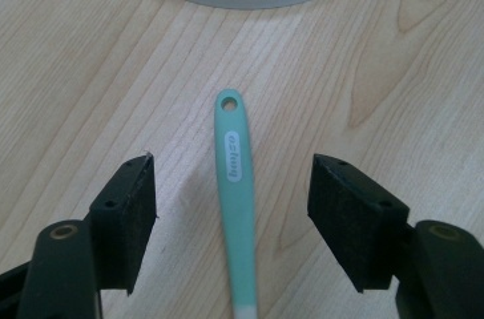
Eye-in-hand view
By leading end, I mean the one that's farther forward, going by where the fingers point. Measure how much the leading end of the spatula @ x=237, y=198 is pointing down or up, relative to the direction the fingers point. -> up by 69°
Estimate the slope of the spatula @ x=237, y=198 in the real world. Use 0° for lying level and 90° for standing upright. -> 1°
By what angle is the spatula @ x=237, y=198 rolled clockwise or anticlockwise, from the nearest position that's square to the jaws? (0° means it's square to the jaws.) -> anticlockwise by 4°
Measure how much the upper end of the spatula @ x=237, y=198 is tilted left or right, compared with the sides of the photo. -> left by 4°
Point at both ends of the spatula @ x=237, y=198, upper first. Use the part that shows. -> x=228, y=89 and x=246, y=318
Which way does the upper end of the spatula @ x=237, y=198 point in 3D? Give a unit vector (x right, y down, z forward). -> x=-0.08, y=-1.00, z=0.06
